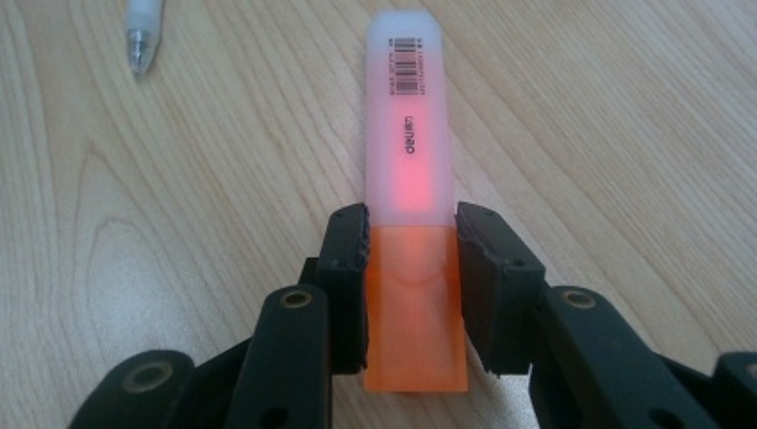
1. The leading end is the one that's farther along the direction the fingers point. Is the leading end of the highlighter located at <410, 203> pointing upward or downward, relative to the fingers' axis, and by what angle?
Up by 49°
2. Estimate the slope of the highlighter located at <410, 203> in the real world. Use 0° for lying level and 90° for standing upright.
2°
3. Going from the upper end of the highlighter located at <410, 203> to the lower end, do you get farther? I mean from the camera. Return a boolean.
False
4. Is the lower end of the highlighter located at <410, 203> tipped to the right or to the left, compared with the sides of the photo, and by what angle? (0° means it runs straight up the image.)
Right by 1°
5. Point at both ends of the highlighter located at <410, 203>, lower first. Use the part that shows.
<411, 391> and <407, 10>
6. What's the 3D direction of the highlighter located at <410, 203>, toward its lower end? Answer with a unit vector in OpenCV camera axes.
(-0.02, 0.92, -0.39)
